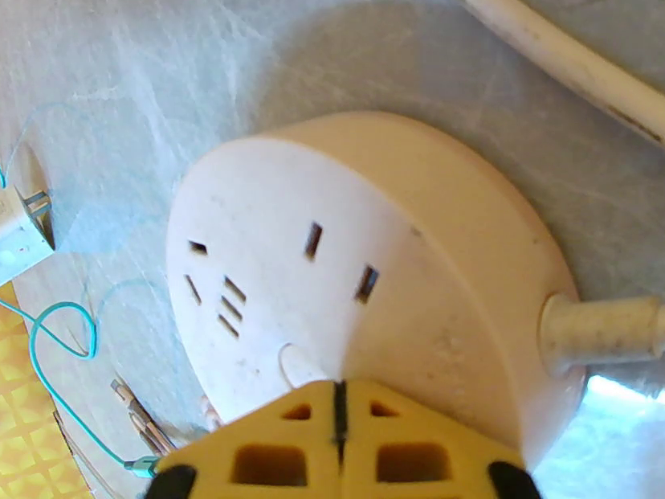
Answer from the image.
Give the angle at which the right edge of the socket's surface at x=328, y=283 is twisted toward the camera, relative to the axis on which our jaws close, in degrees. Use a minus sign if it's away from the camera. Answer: 43
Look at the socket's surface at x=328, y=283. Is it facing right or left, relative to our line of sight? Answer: left
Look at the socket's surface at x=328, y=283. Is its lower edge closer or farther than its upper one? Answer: farther
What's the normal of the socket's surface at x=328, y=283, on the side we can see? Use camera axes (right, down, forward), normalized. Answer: [-0.67, 0.31, -0.67]
